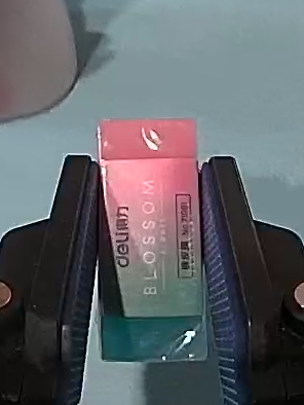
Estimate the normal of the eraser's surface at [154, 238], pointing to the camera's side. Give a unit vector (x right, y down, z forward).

[0.02, 0.03, -1.00]

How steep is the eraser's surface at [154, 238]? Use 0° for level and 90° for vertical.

31 degrees

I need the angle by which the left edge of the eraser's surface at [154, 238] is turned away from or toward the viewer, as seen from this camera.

1 degree toward

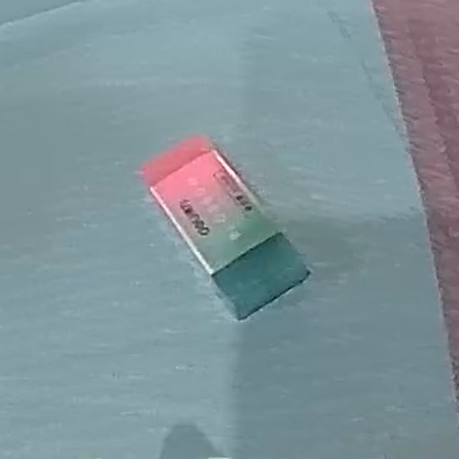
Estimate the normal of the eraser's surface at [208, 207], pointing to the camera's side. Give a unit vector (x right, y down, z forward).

[-0.21, -0.54, -0.81]

